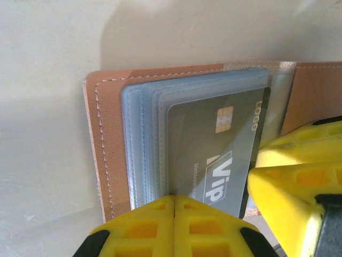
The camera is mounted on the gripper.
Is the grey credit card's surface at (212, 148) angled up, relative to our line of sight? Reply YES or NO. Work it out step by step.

Normal (right, down, forward): [0.48, 0.36, -0.80]
Result: NO

